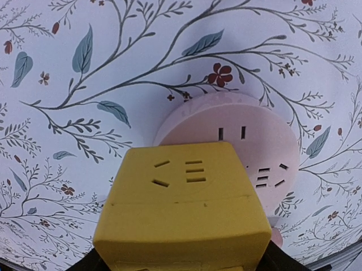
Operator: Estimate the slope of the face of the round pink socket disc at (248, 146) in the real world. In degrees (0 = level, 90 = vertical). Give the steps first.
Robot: Normal (right, down, forward): x=0.01, y=0.42, z=-0.91
Up: x=0.01, y=0.41, z=-0.91
Result: 1 deg
